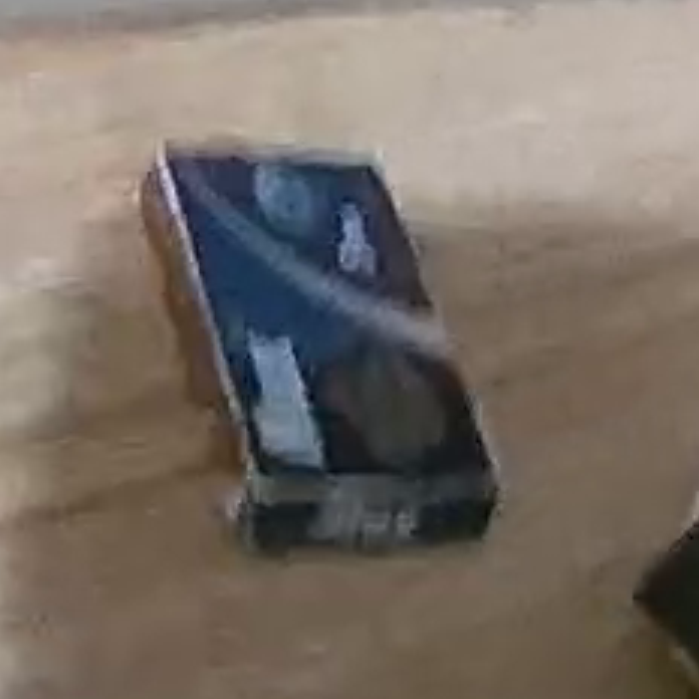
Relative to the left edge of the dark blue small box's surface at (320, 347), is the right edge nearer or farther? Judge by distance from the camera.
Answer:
Farther
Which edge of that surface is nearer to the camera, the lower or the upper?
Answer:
Lower
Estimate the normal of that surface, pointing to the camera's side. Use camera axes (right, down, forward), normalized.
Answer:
[0.33, -0.66, -0.68]
